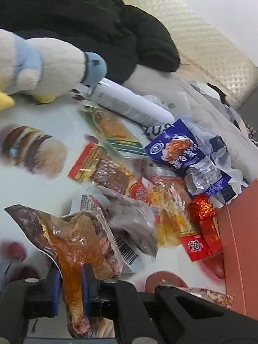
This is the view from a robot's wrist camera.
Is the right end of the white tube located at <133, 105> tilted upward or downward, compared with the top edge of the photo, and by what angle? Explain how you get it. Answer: Ends: right <172, 126>; left <92, 87>
Result: 26° downward
